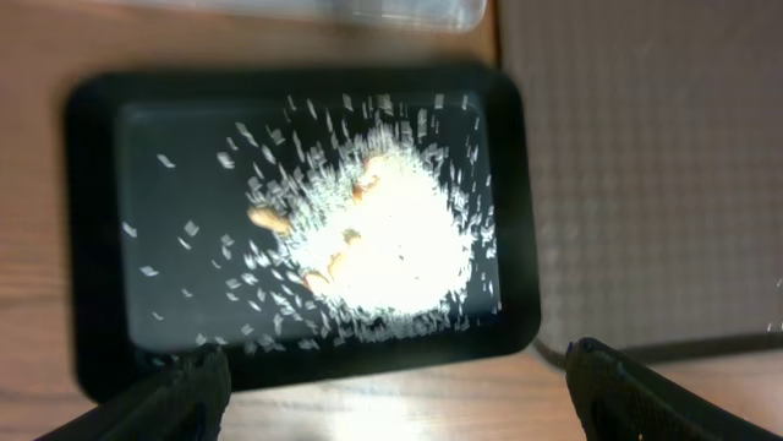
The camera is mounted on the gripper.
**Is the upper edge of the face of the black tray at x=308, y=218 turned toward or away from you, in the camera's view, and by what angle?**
2 degrees away from me

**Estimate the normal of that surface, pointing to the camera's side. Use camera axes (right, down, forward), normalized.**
[0.15, -0.04, -0.99]

